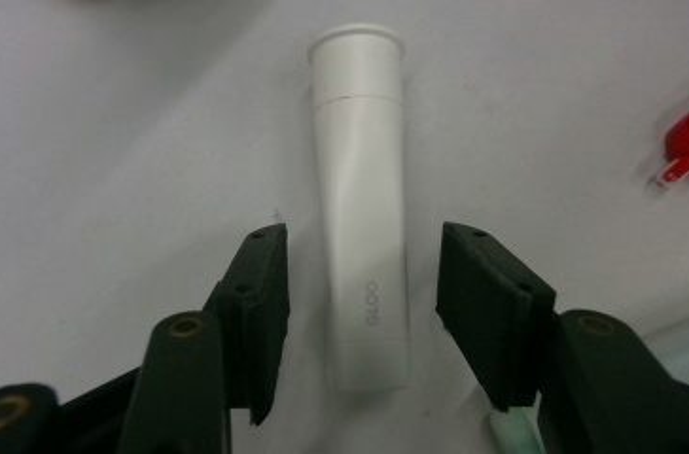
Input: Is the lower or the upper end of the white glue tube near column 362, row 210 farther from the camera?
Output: The upper end
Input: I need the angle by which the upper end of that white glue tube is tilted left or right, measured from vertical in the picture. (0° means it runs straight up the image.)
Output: Left by 2 deg
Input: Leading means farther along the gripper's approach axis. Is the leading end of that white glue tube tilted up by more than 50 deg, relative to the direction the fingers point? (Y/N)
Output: Y
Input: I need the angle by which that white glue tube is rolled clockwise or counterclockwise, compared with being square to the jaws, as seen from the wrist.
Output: Counterclockwise by 2 deg
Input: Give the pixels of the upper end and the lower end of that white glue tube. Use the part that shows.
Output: column 354, row 25 and column 370, row 390
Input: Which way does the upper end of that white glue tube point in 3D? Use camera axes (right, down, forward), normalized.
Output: [-0.04, -0.99, 0.11]
